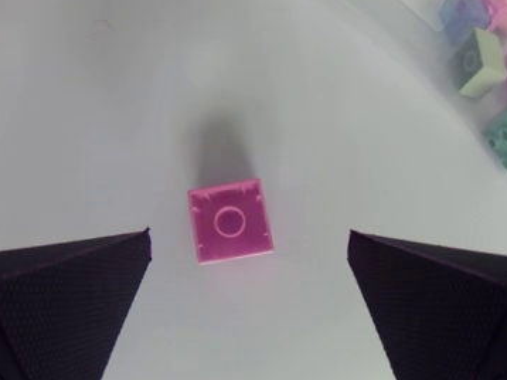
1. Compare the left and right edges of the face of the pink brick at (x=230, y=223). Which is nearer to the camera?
right
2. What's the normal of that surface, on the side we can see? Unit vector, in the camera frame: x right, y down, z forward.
(-0.07, -0.23, -0.97)
